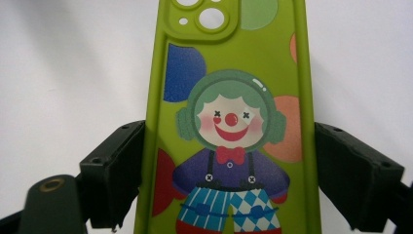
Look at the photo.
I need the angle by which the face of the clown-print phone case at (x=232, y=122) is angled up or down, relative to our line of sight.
up by 10 deg
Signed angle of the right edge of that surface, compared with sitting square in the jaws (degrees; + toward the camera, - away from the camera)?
1
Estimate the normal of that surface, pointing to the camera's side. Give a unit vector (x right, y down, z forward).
[-0.01, -0.19, -0.98]
